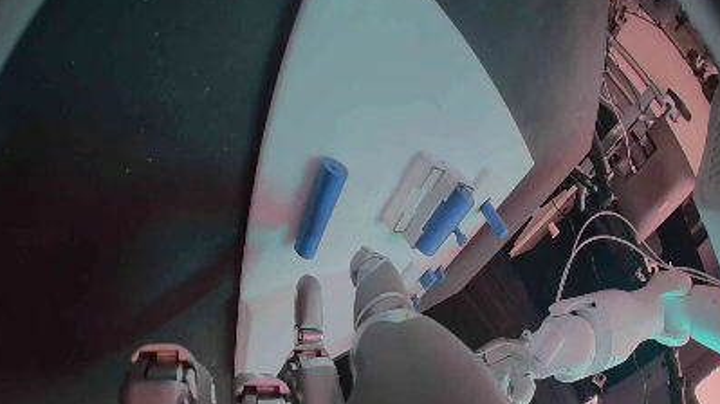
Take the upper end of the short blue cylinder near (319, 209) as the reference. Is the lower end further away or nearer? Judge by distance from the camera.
Further away

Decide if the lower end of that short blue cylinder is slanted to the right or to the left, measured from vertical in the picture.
Left

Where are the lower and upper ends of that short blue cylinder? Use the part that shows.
(301, 256) and (338, 162)

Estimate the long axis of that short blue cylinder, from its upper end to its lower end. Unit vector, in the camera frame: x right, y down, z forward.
[-0.47, 0.76, 0.44]

